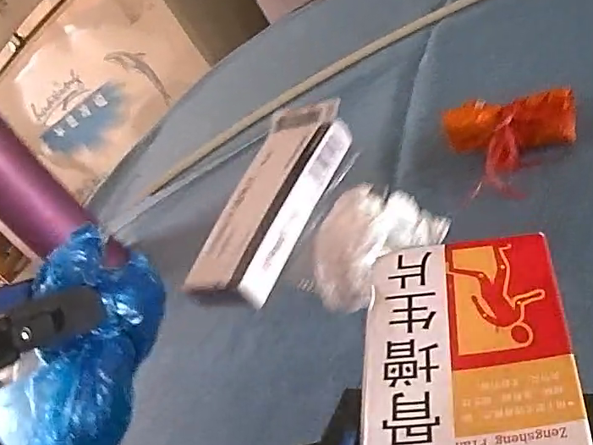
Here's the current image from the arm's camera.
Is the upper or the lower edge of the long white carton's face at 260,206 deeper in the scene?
Upper.
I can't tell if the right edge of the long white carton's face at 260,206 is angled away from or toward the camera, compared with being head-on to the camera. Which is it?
Toward.
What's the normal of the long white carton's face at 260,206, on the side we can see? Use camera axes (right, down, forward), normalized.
(-0.56, -0.63, -0.54)
